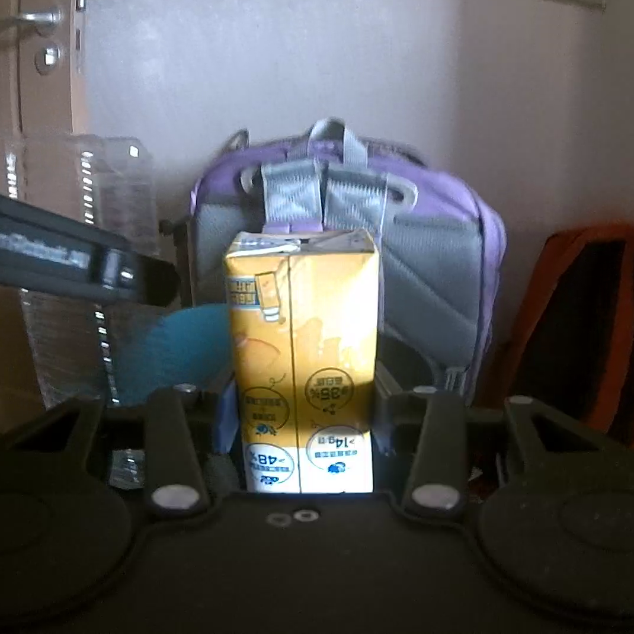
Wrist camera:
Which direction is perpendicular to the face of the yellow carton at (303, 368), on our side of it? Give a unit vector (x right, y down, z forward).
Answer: x=-0.01, y=0.32, z=-0.95
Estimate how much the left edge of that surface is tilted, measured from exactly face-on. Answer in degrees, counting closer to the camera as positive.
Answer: -2
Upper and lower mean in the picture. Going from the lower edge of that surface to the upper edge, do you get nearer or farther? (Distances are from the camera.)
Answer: Nearer.
